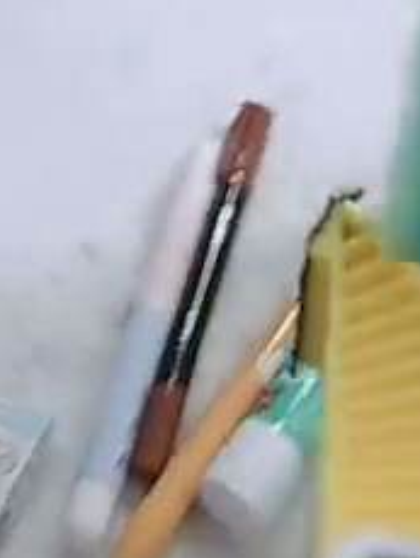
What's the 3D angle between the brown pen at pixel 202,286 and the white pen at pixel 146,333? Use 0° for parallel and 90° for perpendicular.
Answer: 2°
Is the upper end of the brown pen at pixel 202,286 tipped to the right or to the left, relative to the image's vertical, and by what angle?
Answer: right by 17°
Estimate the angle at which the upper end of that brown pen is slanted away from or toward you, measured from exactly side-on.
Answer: away by 42°
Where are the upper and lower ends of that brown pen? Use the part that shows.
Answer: 258,104 and 142,479
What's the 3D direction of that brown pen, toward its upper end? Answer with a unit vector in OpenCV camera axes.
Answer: [0.23, -0.72, 0.66]
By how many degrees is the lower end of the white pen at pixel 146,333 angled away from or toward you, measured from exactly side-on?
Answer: toward by 41°
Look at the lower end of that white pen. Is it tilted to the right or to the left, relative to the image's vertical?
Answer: left
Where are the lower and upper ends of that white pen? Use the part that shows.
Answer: 76,548 and 211,137
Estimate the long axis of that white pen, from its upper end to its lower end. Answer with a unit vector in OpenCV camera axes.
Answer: [-0.21, 0.70, -0.68]
